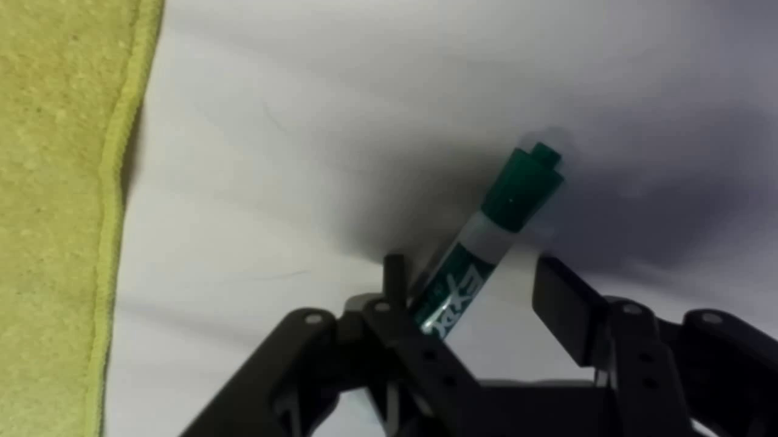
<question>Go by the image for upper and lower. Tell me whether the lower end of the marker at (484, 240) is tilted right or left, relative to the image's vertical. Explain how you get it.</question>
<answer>Ends: lower (421, 329); upper (549, 147)
Result: Left.</answer>
